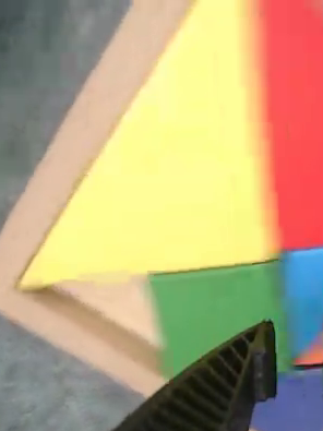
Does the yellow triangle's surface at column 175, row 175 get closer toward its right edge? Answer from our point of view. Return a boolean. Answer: true
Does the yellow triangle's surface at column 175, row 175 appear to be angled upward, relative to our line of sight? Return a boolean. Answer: false
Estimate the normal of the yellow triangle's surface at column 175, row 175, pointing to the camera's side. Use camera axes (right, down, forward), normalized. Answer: [-0.23, 0.37, -0.90]
